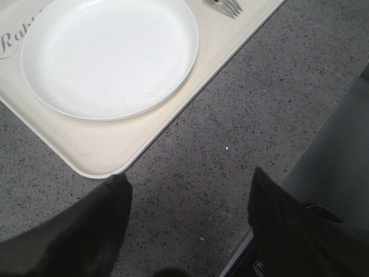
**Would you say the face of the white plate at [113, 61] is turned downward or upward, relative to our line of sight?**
upward

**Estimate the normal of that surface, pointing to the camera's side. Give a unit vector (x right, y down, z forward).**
x=-0.06, y=-0.39, z=-0.92

